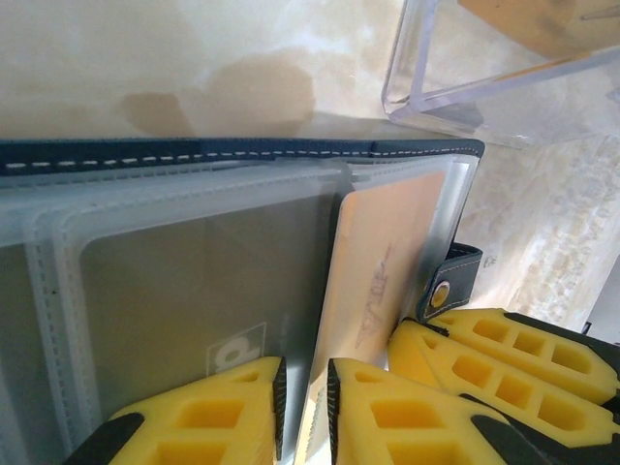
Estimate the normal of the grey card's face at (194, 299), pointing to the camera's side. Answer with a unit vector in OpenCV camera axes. x=0.70, y=0.30, z=-0.64
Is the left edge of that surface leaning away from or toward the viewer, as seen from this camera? Toward.
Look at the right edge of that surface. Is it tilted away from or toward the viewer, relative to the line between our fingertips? Away.
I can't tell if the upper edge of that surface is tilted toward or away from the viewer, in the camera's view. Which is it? Toward.
